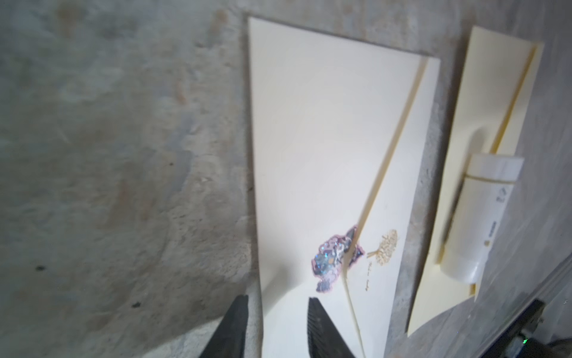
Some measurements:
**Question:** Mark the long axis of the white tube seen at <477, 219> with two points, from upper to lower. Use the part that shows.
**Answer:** <498, 155> and <457, 280>

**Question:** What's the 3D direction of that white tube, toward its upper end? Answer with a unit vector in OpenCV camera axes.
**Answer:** x=0.06, y=-0.97, z=-0.22

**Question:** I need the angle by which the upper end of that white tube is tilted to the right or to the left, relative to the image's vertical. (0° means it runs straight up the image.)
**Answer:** 18° right

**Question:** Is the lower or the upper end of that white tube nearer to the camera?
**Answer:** Upper

